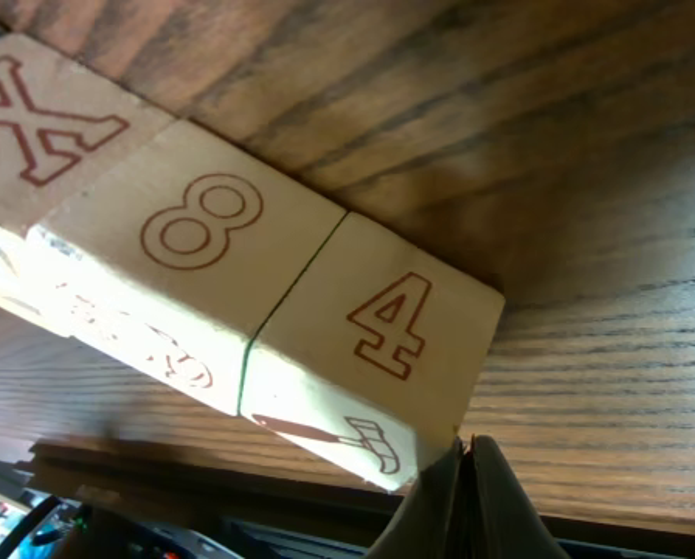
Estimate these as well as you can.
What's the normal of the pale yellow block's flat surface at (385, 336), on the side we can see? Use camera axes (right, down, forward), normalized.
[0.14, -0.49, -0.86]
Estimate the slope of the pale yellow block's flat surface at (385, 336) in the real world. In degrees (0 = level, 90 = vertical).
85°
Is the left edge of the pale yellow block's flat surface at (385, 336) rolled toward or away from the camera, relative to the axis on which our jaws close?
toward the camera
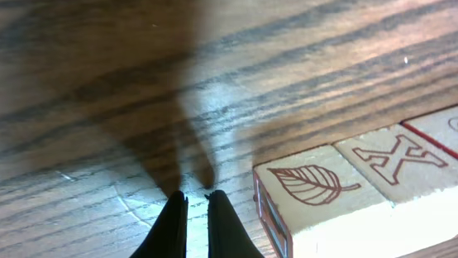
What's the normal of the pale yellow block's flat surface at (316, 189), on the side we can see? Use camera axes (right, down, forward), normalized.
[-0.14, -0.81, -0.57]
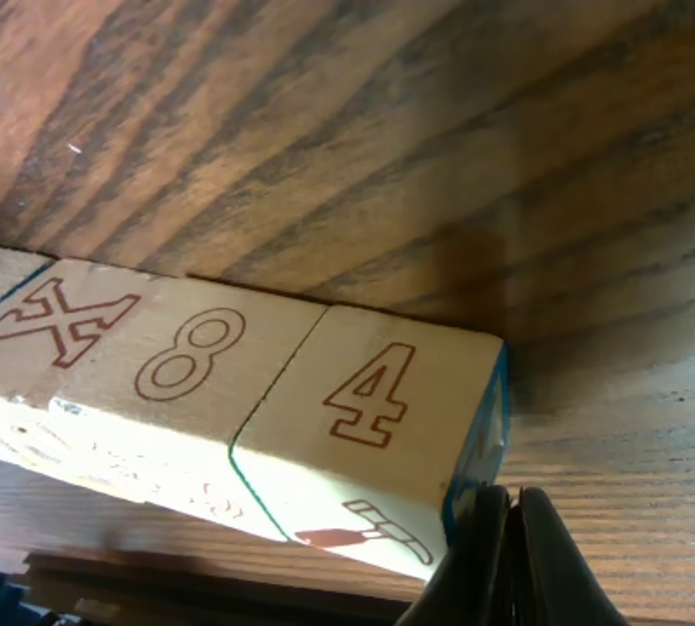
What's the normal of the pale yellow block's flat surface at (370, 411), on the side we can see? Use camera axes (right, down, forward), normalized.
[-0.27, -0.66, -0.70]
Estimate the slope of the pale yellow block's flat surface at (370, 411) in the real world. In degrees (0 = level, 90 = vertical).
86°
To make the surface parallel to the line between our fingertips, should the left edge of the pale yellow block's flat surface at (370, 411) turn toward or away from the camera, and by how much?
turn it toward the camera by 4°
